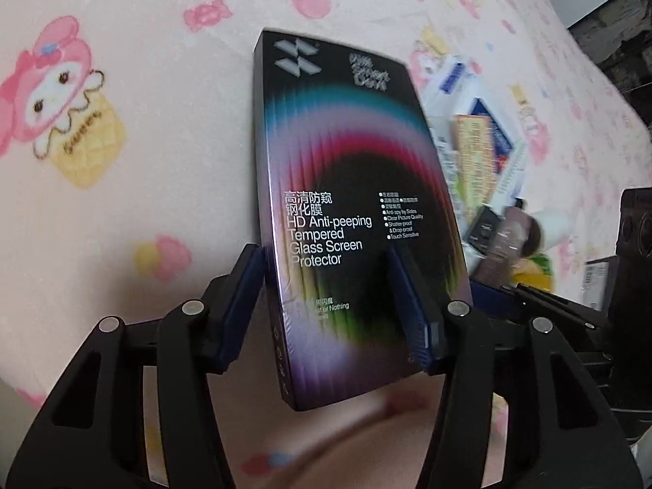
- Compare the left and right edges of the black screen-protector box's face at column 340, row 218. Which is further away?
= the right edge
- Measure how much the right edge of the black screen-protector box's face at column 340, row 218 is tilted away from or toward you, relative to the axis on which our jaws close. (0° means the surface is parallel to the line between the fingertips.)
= away from me by 22°
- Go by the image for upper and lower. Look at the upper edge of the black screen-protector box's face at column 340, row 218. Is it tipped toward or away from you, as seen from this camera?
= away from me
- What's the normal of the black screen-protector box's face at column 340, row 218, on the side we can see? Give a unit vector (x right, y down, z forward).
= x=0.40, y=-0.16, z=-0.90
